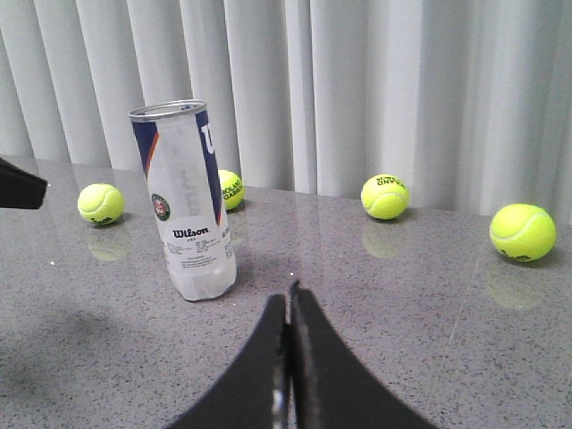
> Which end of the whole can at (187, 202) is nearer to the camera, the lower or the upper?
The upper end.
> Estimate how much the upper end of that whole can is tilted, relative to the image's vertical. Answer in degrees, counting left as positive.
13
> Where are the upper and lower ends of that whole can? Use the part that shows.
(164, 103) and (209, 298)
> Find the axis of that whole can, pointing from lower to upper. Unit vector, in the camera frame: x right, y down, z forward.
(-0.11, -0.89, -0.43)
